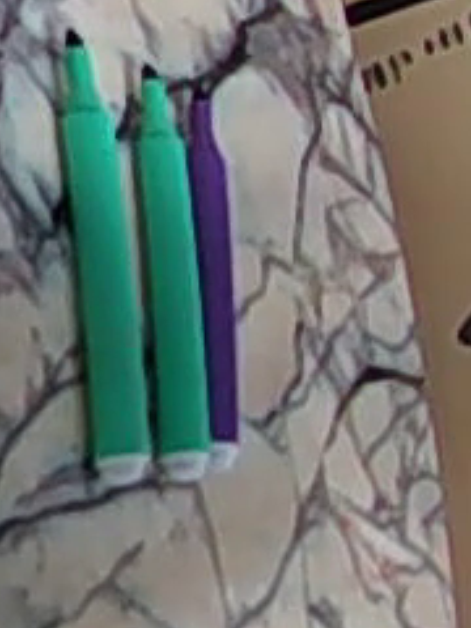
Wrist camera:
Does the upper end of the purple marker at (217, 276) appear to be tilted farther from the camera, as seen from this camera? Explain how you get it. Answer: Ends: upper (197, 85); lower (227, 466)
Axis, lower to upper (right, down, forward): x=-0.07, y=-0.93, z=0.36
Result: Yes.
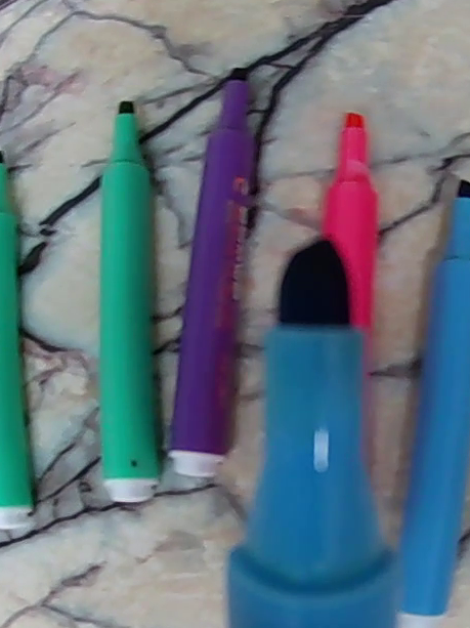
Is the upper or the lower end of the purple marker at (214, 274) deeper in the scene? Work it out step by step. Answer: Ends: upper (238, 72); lower (197, 477)
Axis, lower to upper (right, down, forward): x=0.09, y=-0.97, z=0.22
Result: Upper.
